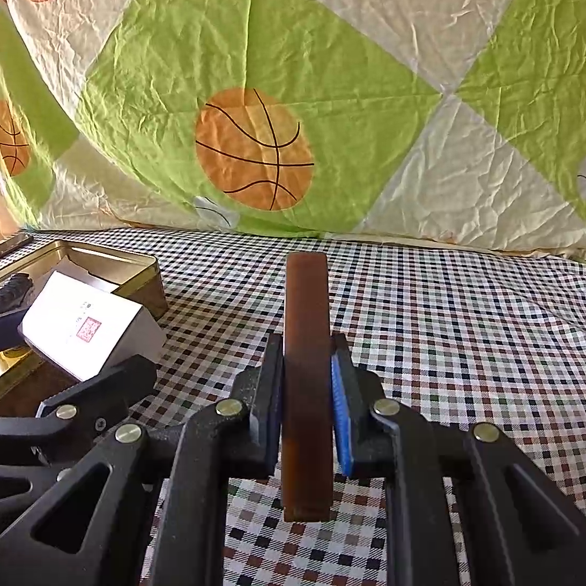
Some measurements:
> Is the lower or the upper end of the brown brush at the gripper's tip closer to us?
Lower
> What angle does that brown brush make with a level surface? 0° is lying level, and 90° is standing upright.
32°
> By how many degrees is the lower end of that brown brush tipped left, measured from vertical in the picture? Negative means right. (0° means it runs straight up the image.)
0
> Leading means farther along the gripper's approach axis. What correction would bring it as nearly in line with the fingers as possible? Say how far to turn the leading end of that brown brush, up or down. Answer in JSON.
{"turn": "down", "degrees": 43}
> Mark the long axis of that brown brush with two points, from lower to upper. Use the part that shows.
<308, 521> and <309, 252>
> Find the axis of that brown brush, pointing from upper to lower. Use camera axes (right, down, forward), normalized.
x=-0.02, y=0.90, z=-0.44
